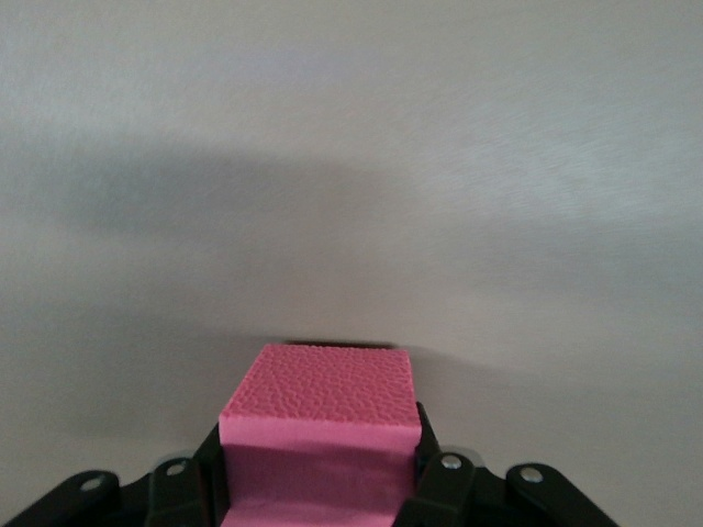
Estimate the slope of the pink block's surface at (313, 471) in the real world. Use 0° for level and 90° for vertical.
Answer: 3 degrees.
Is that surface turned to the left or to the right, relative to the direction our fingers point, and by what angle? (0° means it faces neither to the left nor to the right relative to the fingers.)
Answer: To the left by 2 degrees.
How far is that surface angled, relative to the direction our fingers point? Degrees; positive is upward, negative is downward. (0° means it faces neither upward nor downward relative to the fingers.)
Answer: -2
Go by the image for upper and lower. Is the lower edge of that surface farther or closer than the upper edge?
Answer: Farther.
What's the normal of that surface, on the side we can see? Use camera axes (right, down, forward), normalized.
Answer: x=-0.03, y=0.15, z=-0.99
